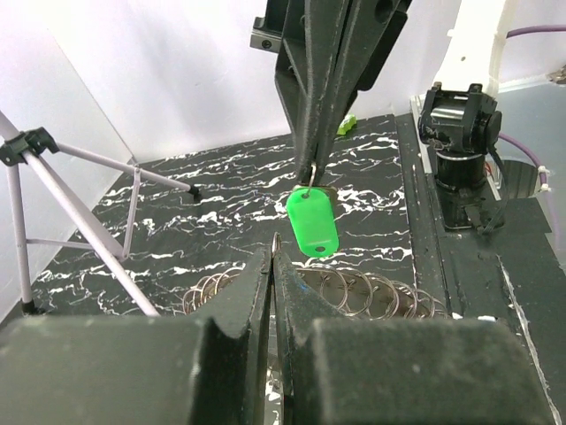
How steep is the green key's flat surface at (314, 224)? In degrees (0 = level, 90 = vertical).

82°

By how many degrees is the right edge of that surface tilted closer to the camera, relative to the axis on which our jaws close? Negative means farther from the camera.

5

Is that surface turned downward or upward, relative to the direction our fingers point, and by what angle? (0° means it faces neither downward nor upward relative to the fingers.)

15° upward

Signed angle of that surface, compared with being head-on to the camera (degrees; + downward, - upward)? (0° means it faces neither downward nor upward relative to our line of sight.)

36

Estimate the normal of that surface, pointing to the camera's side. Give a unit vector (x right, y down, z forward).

x=-0.08, y=0.56, z=-0.83

